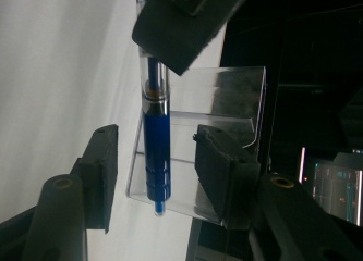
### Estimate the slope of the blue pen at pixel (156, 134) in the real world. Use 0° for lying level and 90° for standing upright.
0 degrees

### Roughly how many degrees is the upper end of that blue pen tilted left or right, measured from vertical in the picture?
left by 3 degrees

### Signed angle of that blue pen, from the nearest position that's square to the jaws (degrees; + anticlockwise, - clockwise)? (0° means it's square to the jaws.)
4

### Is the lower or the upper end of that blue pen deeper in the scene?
lower

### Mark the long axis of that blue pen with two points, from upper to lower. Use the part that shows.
(152, 55) and (160, 215)

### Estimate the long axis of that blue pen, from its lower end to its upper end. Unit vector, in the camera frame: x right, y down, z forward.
x=-0.01, y=-0.95, z=-0.30

